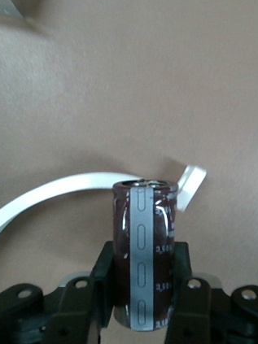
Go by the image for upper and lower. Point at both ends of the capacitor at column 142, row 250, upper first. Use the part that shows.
column 143, row 180 and column 142, row 330
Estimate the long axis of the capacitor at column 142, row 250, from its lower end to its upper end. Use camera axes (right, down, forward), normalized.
[0.00, -0.99, -0.11]
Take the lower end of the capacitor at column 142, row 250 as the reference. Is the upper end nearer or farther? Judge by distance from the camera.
Nearer.
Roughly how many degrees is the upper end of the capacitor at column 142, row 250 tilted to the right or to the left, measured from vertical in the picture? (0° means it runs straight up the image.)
0 deg.
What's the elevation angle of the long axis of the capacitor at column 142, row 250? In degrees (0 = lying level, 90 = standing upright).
2 deg.
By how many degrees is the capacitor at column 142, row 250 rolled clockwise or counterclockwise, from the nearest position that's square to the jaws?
2 deg CW.
